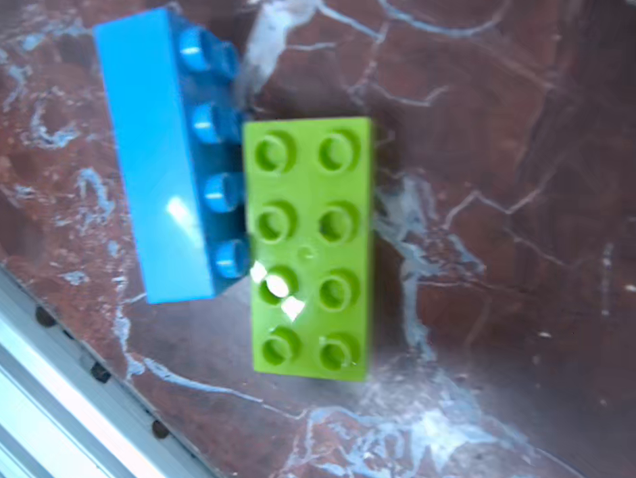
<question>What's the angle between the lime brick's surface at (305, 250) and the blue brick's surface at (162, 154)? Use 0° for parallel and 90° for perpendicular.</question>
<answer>2°</answer>
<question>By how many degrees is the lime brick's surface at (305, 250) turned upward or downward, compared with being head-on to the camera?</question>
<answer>11° downward</answer>
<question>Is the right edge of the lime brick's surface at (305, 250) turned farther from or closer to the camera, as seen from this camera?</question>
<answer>closer to the camera</answer>
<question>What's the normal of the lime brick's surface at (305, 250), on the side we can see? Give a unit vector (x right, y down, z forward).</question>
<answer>[-0.18, 0.16, -0.97]</answer>
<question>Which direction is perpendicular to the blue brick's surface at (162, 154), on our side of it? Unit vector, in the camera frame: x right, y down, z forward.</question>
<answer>[-0.19, 0.18, -0.96]</answer>
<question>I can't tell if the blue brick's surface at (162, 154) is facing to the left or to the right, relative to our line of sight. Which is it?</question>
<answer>to the left</answer>
